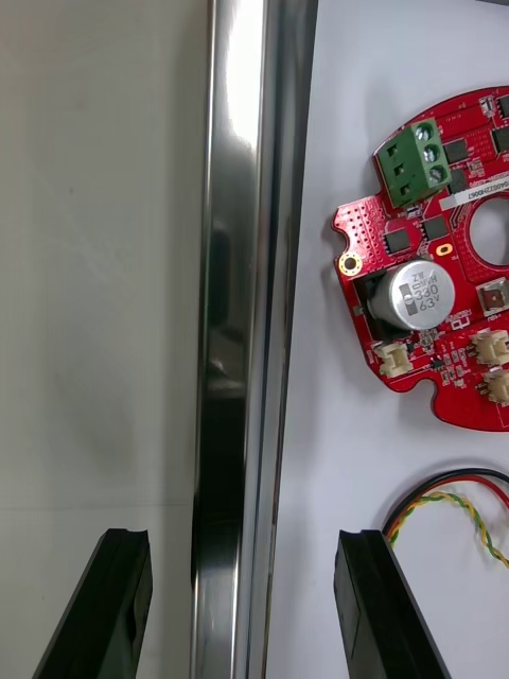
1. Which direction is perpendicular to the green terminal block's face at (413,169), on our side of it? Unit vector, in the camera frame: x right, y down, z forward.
x=-0.90, y=0.32, z=-0.31
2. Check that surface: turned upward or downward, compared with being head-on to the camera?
Down
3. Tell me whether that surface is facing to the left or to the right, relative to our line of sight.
Left
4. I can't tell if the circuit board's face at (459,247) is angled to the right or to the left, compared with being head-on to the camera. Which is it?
Right
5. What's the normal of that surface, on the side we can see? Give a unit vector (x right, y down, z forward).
x=0.07, y=0.04, z=-1.00
